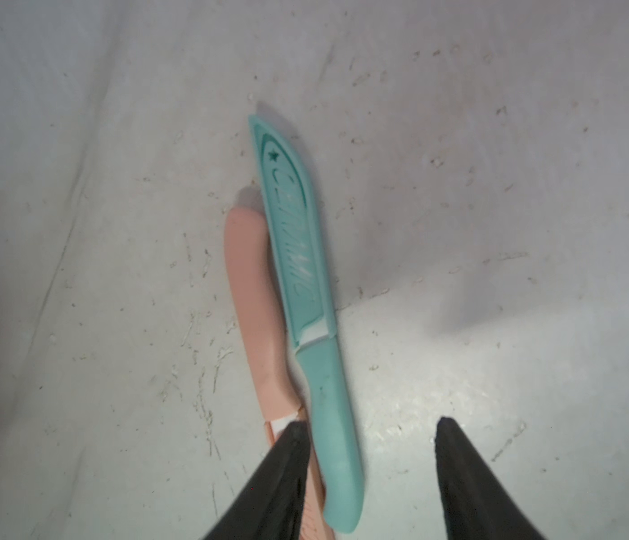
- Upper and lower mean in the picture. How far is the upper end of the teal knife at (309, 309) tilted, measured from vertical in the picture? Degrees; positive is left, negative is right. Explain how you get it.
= Ends: upper (270, 113); lower (354, 530)
Result: 11
